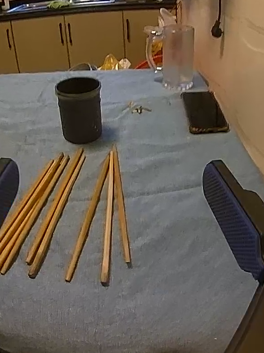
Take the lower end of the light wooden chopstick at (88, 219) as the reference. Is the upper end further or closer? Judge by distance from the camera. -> further
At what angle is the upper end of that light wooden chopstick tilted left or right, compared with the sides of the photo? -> 18° right
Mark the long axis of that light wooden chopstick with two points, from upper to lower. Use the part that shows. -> (109, 155) and (67, 281)
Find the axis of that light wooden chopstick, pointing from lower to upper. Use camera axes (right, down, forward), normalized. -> x=0.13, y=-0.67, z=0.73
